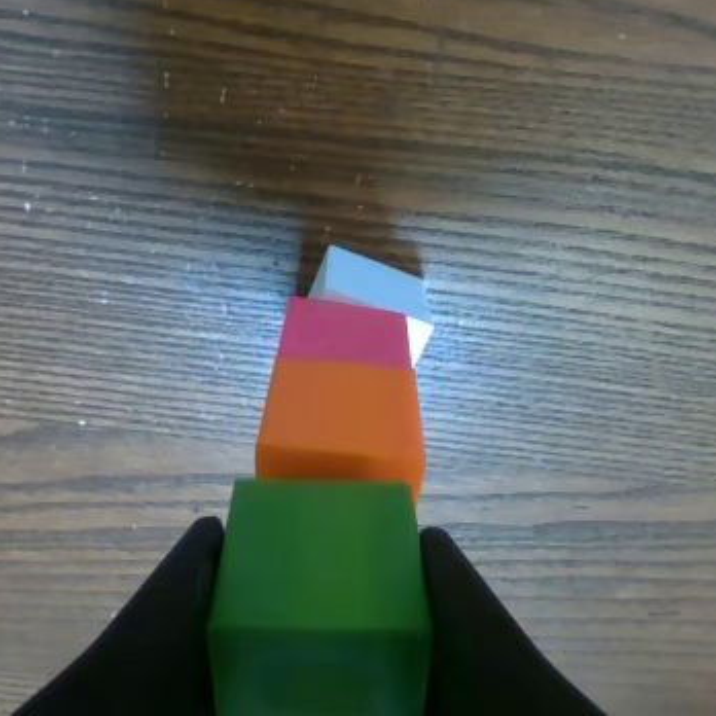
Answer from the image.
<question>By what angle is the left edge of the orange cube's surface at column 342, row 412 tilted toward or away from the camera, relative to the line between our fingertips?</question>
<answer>toward by 1 deg</answer>
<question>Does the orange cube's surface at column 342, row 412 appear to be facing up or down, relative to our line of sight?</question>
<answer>up</answer>
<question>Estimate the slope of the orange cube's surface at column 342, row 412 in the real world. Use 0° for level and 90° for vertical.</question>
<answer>85 deg</answer>
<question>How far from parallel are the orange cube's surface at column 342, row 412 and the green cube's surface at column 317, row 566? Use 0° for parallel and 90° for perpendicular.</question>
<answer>4 deg</answer>
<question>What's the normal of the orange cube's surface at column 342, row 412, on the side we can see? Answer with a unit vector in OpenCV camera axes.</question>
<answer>[0.06, -0.83, -0.56]</answer>
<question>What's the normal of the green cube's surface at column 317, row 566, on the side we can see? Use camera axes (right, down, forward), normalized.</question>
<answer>[0.03, -0.79, -0.62]</answer>
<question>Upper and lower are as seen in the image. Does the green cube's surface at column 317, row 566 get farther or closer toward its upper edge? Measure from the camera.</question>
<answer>farther</answer>
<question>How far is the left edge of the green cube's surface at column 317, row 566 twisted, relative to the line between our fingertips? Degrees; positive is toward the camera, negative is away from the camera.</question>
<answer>-1</answer>
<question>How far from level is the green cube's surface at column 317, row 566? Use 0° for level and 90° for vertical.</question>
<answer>81 deg</answer>
